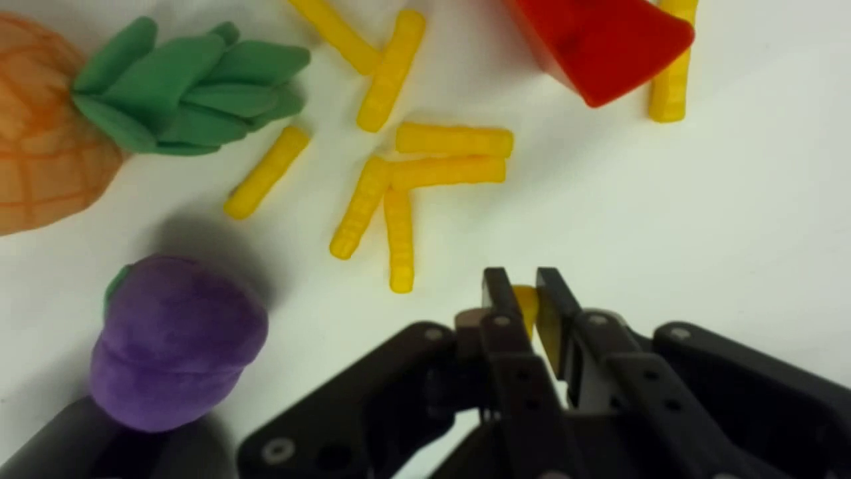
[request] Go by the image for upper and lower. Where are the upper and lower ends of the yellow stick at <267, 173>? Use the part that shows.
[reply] <301, 130> and <232, 217>
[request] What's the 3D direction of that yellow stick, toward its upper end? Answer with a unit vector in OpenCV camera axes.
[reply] (0.66, -0.70, -0.25)
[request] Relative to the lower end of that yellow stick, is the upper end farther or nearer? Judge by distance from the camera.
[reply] Nearer.
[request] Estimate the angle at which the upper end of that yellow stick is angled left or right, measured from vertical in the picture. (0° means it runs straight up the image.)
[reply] Right by 38 degrees.
